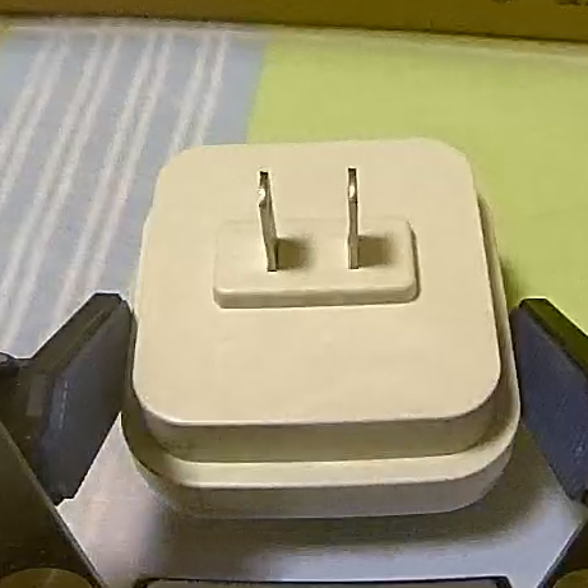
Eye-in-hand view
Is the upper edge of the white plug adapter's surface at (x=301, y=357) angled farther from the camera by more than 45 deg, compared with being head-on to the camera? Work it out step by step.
Normal (right, down, forward): [-0.08, -0.52, -0.85]
Result: no
